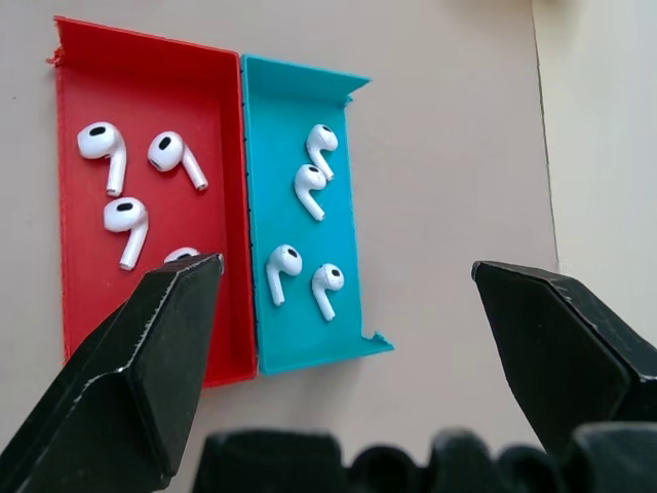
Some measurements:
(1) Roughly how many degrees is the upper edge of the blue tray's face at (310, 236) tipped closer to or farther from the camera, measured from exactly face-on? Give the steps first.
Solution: Normal (right, down, forward): x=0.47, y=-0.11, z=-0.88
Result: 8° farther
